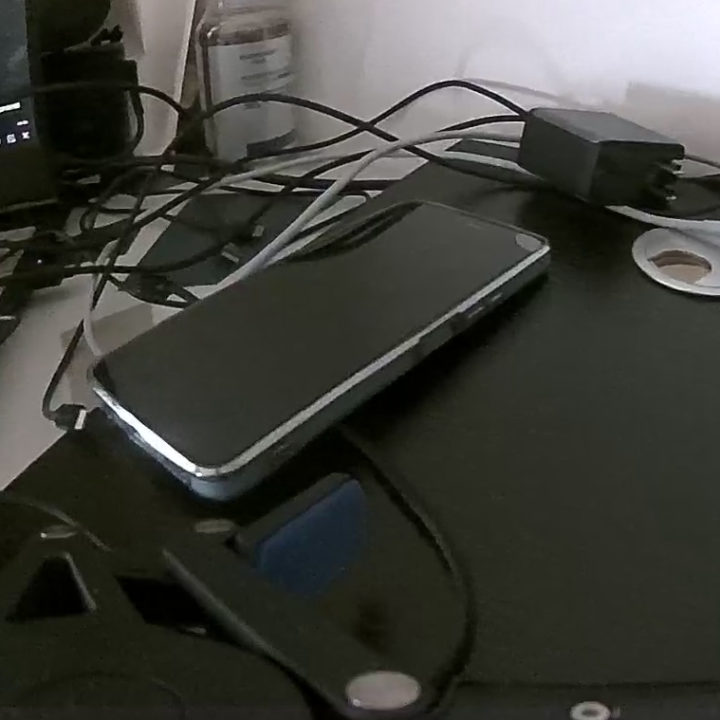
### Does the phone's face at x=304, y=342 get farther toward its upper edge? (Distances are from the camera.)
Yes.

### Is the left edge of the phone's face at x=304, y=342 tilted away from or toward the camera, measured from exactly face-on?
Away from the camera.

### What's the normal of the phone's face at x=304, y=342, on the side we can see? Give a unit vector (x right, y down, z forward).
[-0.08, -0.83, -0.56]

